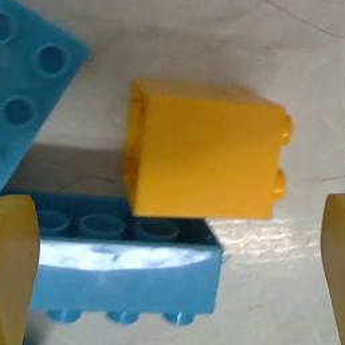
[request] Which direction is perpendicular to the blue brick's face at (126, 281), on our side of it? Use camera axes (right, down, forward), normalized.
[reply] [0.20, 0.35, -0.92]
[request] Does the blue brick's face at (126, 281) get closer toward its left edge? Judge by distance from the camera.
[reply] yes
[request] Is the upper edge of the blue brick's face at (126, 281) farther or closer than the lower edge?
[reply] closer
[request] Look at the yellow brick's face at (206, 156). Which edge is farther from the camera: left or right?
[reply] right
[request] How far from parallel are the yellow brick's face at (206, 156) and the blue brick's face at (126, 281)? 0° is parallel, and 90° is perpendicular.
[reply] 3 degrees
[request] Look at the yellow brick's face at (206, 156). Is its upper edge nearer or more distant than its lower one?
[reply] nearer
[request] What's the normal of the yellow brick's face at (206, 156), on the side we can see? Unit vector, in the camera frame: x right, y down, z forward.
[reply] [0.21, 0.30, -0.93]
